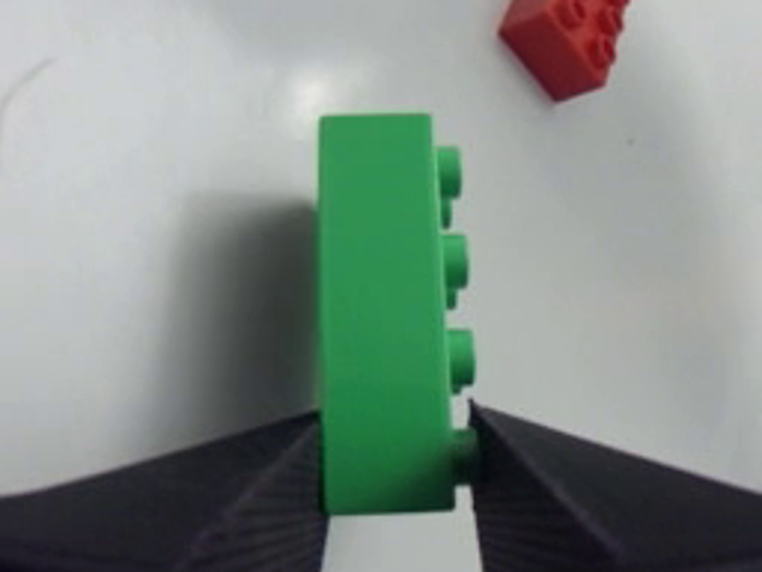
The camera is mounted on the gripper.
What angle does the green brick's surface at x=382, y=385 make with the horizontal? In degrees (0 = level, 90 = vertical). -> 38°
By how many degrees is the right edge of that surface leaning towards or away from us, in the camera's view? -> 1° away
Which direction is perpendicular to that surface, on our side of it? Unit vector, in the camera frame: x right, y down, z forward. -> [0.01, -0.11, -0.99]
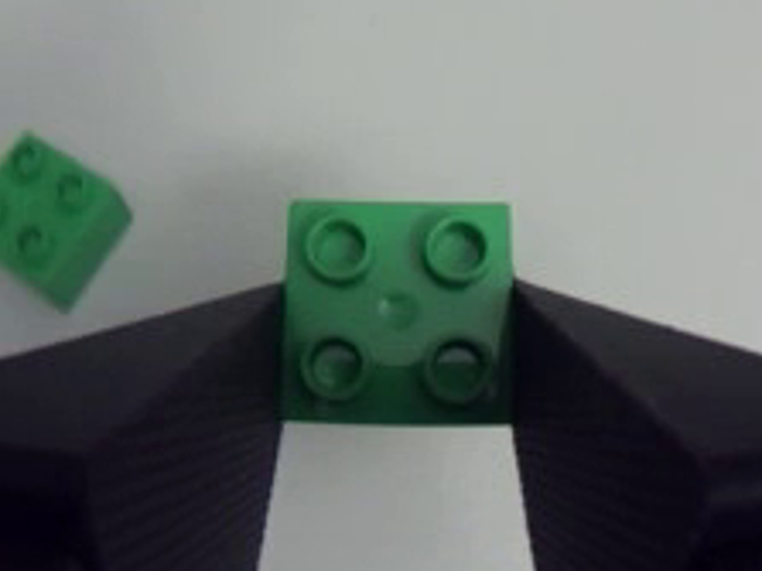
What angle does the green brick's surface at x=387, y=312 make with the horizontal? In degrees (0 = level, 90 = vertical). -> 14°
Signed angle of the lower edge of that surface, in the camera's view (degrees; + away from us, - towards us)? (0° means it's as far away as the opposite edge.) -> -4
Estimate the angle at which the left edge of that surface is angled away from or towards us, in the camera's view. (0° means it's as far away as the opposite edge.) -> 3° away
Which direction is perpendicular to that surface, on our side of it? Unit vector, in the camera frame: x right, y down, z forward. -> [-0.07, -0.10, -0.99]
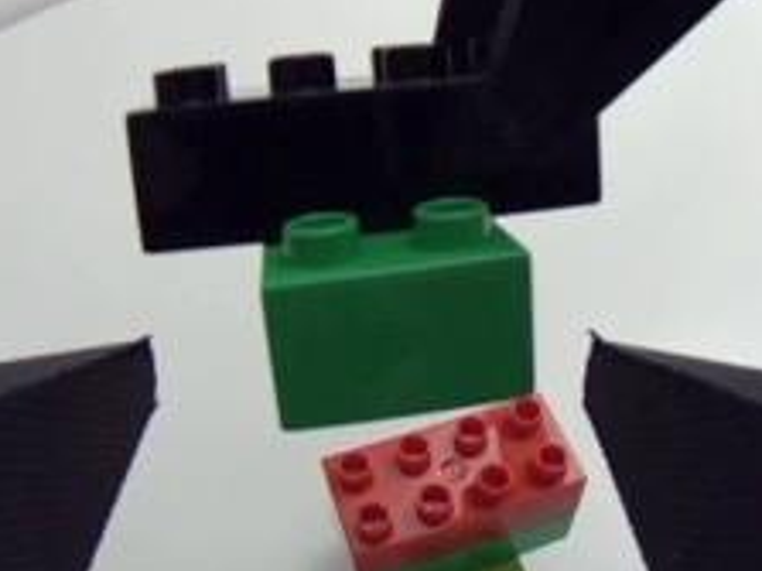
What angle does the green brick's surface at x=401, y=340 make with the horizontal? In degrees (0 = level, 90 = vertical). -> 62°
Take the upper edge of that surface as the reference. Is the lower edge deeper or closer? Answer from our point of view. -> Deeper
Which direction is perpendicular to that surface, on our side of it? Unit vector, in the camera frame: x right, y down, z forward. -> [0.09, 0.32, -0.94]
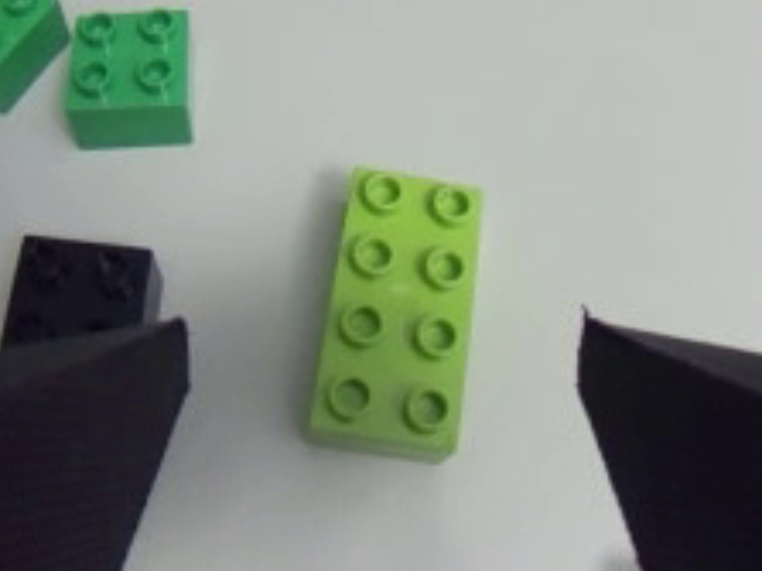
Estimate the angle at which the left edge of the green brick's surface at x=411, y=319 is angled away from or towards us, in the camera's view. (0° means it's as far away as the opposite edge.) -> 7° towards
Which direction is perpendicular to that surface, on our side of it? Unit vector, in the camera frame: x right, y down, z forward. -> [0.07, -0.37, -0.93]
